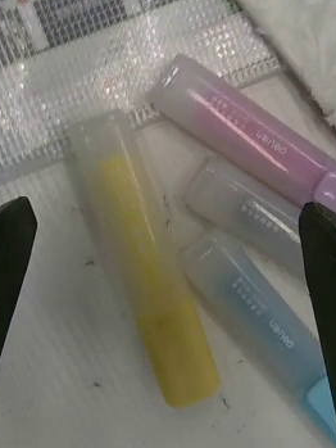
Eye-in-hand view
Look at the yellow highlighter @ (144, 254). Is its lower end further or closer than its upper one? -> Further
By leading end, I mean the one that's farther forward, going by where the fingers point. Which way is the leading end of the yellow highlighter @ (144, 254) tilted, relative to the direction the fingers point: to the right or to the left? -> Left
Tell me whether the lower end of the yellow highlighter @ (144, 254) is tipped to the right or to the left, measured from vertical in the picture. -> Right
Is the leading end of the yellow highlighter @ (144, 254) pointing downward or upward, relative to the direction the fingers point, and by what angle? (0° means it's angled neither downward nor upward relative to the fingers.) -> Up by 38°
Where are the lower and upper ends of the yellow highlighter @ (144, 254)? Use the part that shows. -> (198, 401) and (95, 118)
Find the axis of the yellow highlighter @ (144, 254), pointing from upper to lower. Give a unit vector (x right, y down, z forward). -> x=0.35, y=0.93, z=0.10
